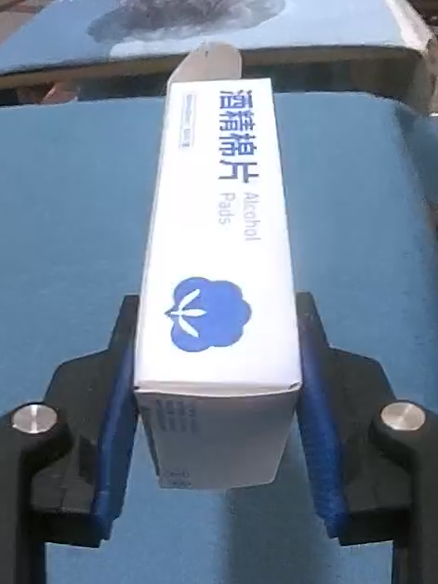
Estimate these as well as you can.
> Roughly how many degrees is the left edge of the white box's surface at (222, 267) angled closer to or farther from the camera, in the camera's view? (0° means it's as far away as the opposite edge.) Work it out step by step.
Normal (right, down, forward): x=-0.05, y=-0.60, z=-0.80
Result: farther by 4°
